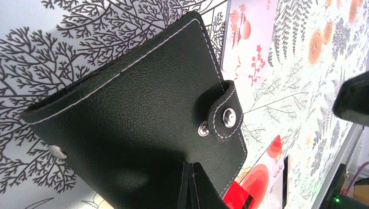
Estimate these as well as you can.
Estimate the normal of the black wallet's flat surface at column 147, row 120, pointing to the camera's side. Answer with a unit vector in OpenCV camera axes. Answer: (0.61, 0.20, -0.77)
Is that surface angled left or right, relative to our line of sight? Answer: Right.
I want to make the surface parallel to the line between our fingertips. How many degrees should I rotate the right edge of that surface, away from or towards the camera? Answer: Turn it towards the camera by 39°.
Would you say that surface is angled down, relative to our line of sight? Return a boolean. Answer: True
